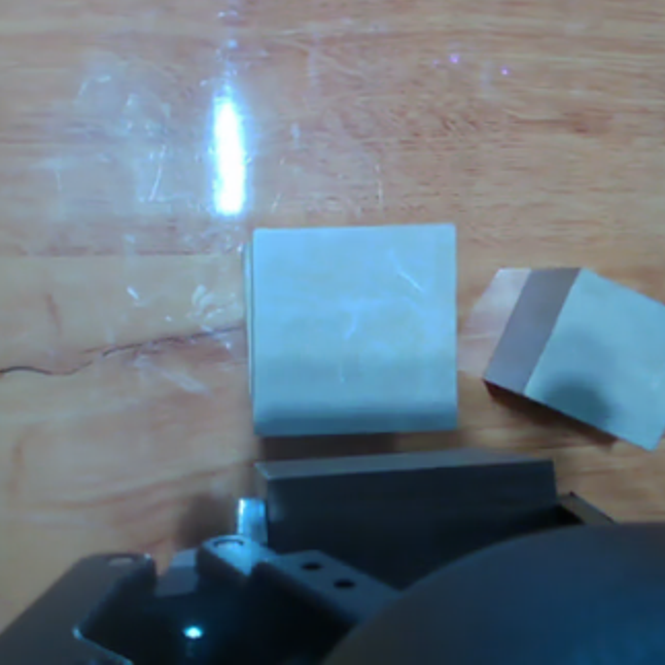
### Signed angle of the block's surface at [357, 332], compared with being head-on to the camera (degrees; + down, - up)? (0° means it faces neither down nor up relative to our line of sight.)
5

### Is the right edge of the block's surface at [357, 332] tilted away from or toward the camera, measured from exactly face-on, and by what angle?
6° away from the camera

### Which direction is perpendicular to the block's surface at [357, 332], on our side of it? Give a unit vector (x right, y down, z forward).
[0.08, 0.09, -0.99]

